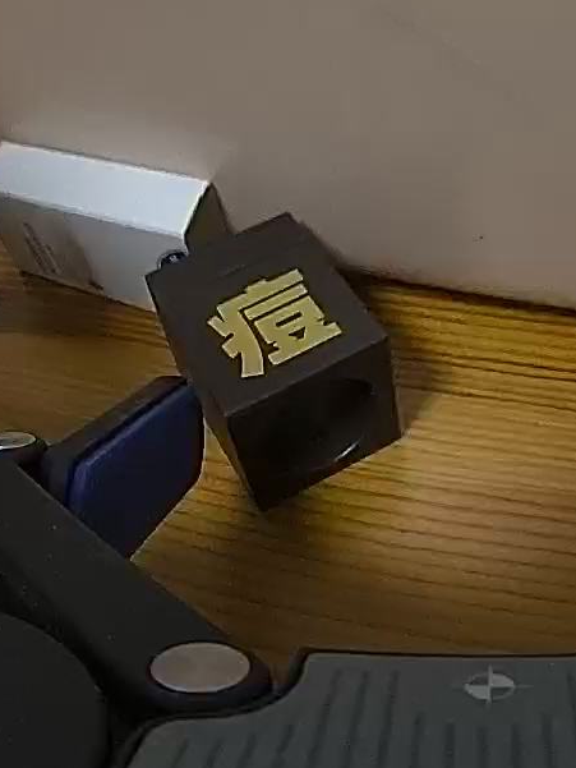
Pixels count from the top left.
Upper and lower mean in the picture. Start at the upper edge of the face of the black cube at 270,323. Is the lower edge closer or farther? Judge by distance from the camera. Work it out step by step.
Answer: Normal (right, down, forward): x=-0.16, y=-0.59, z=-0.79
Result: closer
